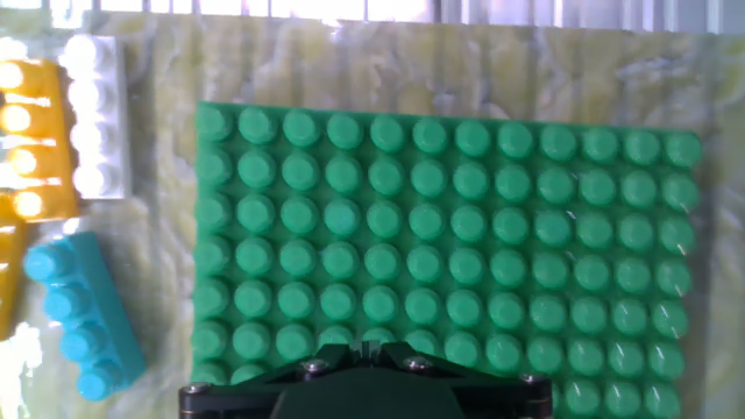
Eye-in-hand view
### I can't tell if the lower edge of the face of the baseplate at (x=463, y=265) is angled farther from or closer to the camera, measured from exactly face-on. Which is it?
Farther

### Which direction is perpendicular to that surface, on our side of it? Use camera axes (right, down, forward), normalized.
x=0.05, y=0.08, z=-1.00

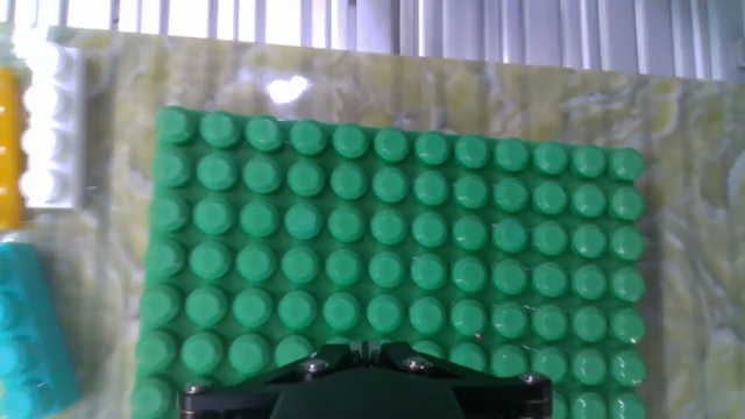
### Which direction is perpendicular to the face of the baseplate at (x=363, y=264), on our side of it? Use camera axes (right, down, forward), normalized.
x=0.16, y=-0.10, z=-0.98

